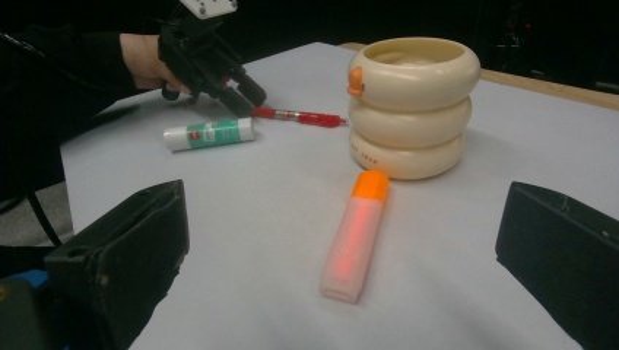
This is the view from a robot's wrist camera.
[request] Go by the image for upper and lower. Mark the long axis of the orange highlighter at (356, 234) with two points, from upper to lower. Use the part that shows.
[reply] (376, 170) and (336, 300)
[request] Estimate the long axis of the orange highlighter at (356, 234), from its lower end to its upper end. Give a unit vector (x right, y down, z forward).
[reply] x=0.33, y=-0.61, z=0.72
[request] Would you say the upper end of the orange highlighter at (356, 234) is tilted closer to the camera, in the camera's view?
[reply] nope
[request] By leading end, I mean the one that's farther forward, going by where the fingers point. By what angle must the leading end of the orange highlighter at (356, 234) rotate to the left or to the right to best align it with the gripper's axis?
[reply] turn it left by 21°
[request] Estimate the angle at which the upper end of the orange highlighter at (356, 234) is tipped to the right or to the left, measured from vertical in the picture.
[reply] right by 17°
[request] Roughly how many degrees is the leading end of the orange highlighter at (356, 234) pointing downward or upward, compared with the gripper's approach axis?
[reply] up by 23°
